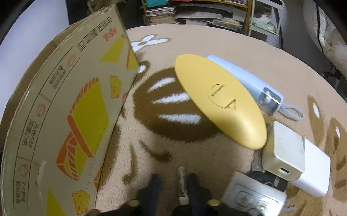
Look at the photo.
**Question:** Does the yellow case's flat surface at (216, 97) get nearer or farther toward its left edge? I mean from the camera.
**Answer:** Farther

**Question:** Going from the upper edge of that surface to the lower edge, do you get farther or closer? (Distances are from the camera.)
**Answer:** Closer

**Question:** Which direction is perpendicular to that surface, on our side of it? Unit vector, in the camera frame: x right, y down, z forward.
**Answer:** [-0.46, -0.26, -0.85]

